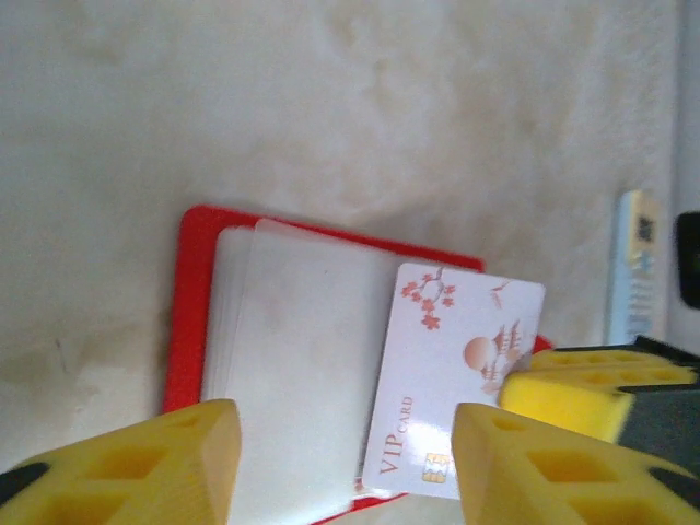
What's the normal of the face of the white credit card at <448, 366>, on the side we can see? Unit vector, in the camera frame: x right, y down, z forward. [0.05, 0.08, -1.00]
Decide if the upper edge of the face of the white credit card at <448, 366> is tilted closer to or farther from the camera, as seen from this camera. closer
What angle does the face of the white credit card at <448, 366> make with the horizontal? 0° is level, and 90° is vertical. 40°
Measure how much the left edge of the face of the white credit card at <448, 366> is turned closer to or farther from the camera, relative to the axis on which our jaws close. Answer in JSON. {"direction": "closer", "degrees": 2}
